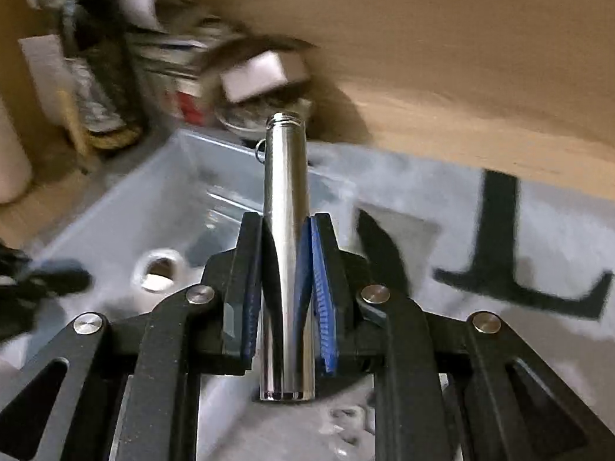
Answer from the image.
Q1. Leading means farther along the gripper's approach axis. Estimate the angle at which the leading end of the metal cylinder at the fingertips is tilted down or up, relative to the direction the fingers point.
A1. Up by 42 degrees.

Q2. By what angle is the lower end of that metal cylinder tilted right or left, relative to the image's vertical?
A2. 0 degrees.

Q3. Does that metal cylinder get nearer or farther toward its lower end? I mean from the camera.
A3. Nearer.

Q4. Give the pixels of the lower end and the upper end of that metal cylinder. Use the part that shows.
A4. (x=287, y=400) and (x=286, y=113)

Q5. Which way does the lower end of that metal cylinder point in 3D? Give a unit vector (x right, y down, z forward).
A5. (0.03, 0.95, -0.32)

